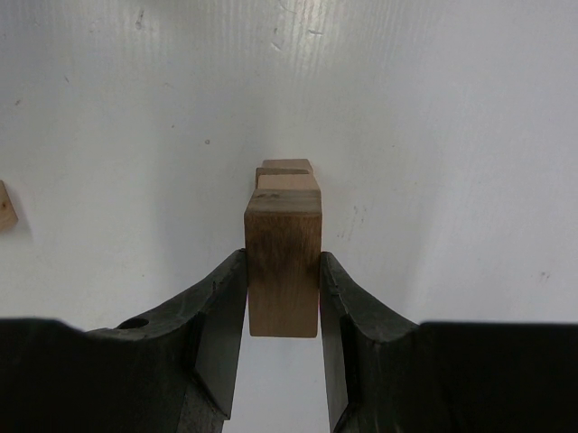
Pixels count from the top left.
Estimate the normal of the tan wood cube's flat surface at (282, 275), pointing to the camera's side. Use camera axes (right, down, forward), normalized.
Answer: [0.01, 0.40, -0.92]
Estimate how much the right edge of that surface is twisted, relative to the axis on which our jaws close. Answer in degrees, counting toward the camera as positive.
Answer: -2
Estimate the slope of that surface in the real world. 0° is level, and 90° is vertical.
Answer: 3°
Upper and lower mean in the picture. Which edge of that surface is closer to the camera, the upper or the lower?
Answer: The upper edge
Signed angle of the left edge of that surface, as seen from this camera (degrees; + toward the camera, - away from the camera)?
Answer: -1
